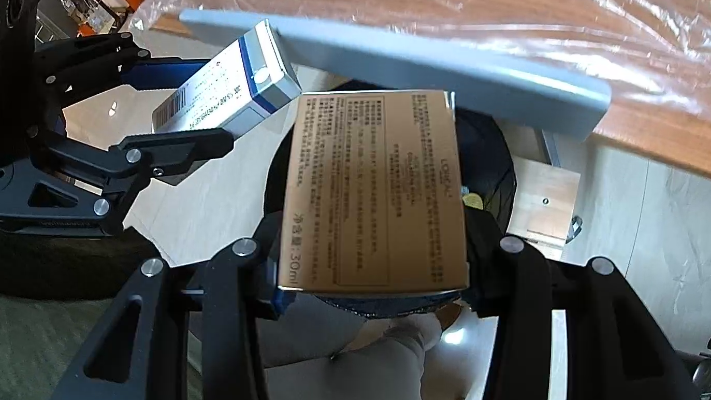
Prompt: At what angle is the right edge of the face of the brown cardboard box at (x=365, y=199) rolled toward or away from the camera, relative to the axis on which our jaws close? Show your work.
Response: Normal (right, down, forward): [-0.10, -0.33, -0.94]
Line between the fingertips: [1.00, 0.01, -0.07]
Result: 2 degrees toward.

